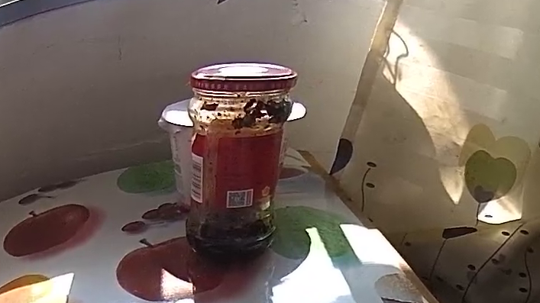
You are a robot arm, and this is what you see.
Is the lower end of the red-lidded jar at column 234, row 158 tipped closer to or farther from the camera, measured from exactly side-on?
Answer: farther
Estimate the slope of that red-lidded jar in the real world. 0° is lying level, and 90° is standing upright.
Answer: 86°
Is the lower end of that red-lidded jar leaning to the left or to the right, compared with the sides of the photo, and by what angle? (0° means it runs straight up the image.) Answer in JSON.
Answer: {"direction": "left", "degrees": 8}
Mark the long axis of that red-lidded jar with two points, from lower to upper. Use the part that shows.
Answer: column 223, row 257 and column 251, row 62
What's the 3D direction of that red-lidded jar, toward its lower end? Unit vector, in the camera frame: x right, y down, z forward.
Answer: [-0.13, 0.94, 0.31]
